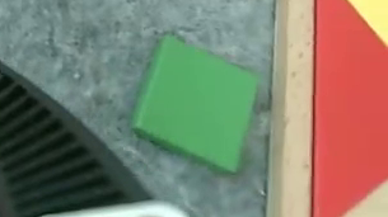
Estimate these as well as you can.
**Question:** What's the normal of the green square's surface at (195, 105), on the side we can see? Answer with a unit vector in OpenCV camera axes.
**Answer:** x=0.37, y=-0.15, z=-0.91

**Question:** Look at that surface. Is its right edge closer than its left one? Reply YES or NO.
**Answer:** NO

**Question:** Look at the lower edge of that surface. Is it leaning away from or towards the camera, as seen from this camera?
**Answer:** towards

